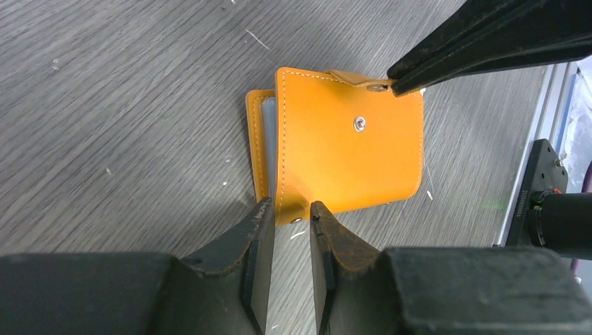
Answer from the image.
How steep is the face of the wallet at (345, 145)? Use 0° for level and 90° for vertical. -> 11°
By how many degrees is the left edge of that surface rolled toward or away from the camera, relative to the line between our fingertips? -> 28° toward
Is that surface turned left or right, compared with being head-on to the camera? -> right
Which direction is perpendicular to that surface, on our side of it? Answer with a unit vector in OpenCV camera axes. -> [0.48, 0.05, -0.88]
